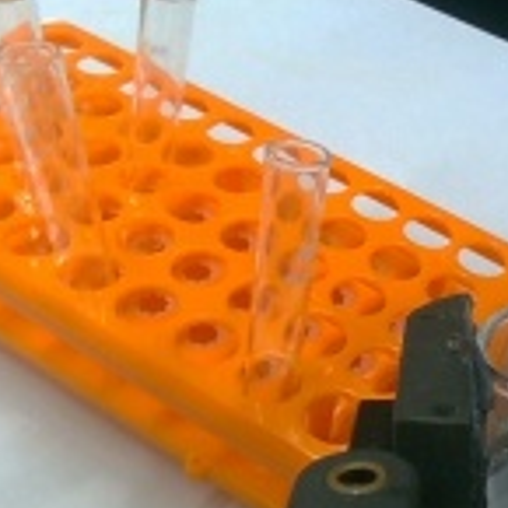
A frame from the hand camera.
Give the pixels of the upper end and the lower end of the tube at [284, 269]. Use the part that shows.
[301, 140] and [267, 395]
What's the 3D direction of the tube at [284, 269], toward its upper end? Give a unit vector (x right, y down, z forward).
(0.09, -0.80, -0.59)
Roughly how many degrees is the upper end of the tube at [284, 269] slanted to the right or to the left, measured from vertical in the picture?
Right by 8 degrees.
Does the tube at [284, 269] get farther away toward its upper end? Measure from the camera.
No.
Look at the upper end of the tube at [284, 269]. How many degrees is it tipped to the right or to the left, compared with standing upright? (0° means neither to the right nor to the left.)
Right by 4 degrees.
